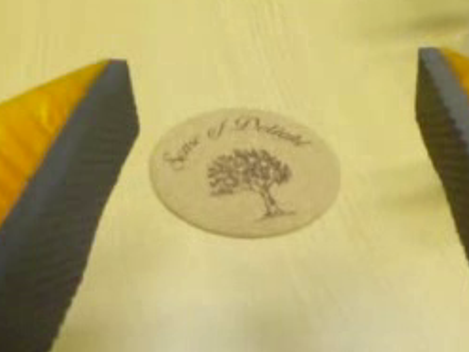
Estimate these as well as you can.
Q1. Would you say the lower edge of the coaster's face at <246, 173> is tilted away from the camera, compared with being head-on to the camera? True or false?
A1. false

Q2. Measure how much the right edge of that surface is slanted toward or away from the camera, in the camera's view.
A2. away from the camera by 8°

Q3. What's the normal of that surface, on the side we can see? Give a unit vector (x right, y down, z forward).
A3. (0.11, -0.45, -0.89)

